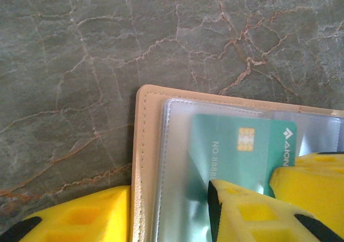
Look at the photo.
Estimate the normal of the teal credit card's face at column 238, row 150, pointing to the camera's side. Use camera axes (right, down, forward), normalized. x=0.28, y=0.05, z=-0.96
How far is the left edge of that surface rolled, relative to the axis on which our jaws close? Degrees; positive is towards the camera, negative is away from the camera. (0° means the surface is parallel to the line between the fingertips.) 17
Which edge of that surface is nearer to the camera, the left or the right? the left edge
